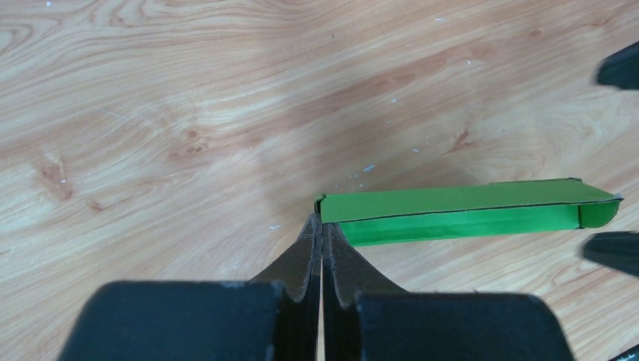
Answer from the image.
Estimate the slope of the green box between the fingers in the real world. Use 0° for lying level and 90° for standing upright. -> 7 degrees
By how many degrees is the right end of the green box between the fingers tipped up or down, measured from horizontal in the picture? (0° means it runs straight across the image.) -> 5 degrees up
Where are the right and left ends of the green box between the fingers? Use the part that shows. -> [622, 198] and [316, 225]
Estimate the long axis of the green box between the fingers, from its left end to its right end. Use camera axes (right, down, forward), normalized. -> (1.00, -0.08, -0.02)
